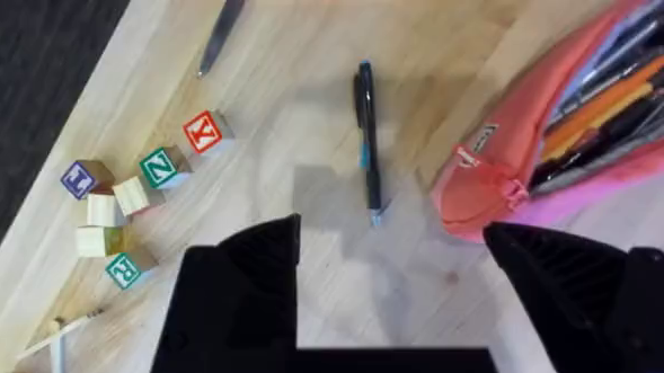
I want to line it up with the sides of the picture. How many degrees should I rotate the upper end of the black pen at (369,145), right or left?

turn it right by 6°

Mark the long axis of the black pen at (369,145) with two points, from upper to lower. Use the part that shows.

(361,61) and (377,225)

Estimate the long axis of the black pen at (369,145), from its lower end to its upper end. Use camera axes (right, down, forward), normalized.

x=-0.10, y=-0.99, z=0.01

